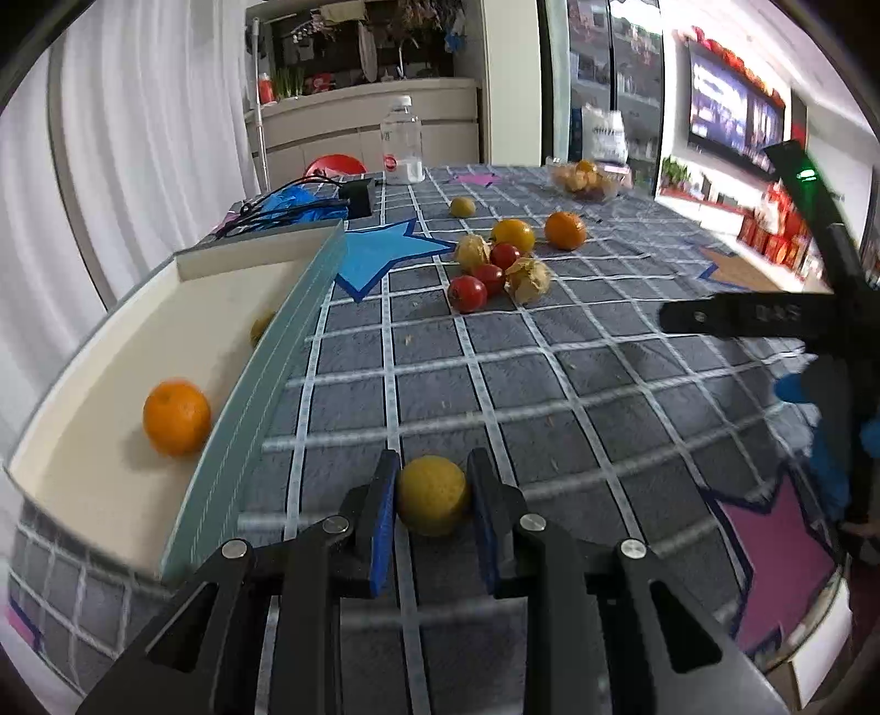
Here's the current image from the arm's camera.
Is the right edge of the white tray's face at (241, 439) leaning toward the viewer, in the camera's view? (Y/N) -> N
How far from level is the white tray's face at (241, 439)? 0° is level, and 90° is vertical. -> 85 degrees.
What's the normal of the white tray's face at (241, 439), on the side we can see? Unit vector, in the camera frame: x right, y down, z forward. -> x=1.00, y=0.02, z=0.03
